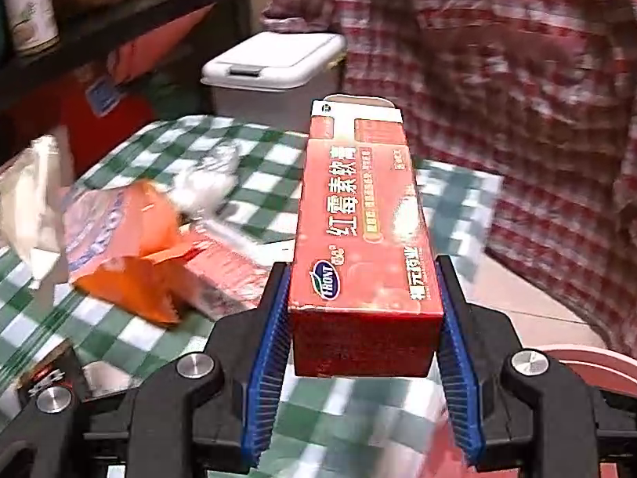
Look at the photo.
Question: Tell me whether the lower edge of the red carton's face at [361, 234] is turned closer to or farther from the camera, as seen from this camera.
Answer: Closer.

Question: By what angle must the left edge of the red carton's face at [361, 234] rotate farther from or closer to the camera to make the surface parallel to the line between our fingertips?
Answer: Turn it farther from the camera by 4°.

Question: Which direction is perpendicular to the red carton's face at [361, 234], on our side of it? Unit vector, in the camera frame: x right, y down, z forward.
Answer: [0.02, -0.74, -0.67]

